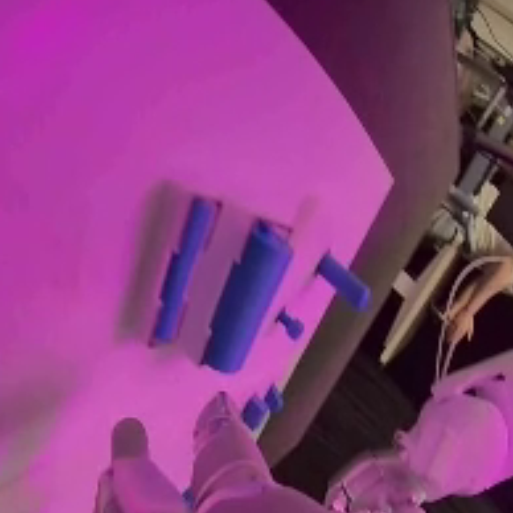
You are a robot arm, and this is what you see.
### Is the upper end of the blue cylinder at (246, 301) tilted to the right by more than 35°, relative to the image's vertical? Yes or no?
No

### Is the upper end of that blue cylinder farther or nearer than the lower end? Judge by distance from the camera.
Nearer

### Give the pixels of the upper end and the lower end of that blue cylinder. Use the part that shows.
(278, 232) and (217, 370)

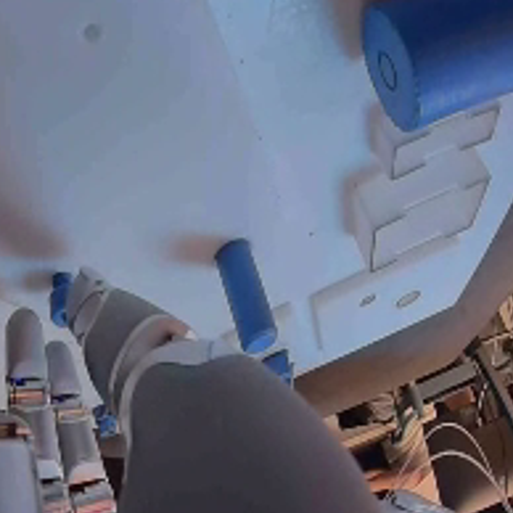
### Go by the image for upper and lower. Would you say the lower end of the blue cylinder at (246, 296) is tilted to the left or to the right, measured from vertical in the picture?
To the right

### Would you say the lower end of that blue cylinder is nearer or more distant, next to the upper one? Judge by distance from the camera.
Nearer

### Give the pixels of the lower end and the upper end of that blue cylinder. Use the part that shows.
(263, 351) and (228, 242)

